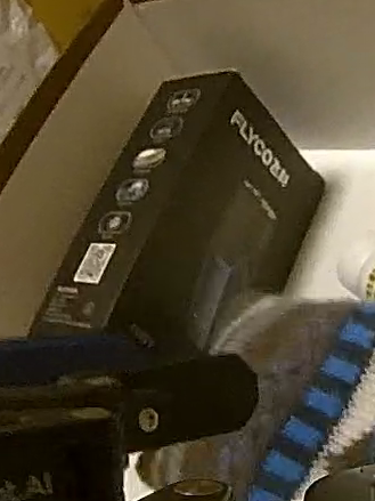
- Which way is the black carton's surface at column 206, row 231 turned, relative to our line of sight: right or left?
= Right.
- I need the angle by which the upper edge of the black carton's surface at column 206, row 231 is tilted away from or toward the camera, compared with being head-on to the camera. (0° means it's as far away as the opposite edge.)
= 0 deg.
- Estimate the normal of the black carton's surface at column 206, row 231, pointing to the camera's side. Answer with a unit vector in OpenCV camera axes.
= [0.66, 0.01, -0.75]
